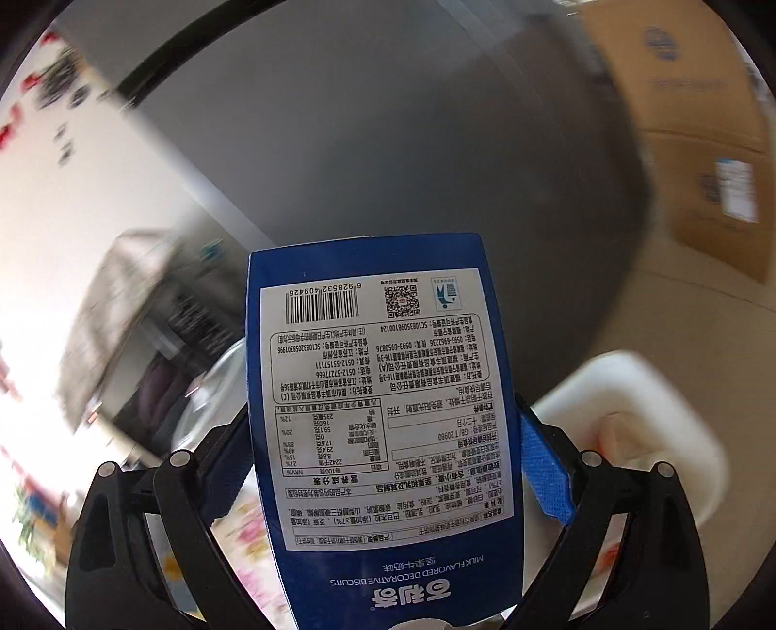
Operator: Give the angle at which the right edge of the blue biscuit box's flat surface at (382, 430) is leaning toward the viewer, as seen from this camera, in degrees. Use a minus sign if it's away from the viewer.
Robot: -4
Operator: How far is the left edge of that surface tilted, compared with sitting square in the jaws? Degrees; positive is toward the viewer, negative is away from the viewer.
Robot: 5
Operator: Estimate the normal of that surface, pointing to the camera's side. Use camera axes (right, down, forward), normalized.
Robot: x=0.09, y=-0.29, z=-0.95
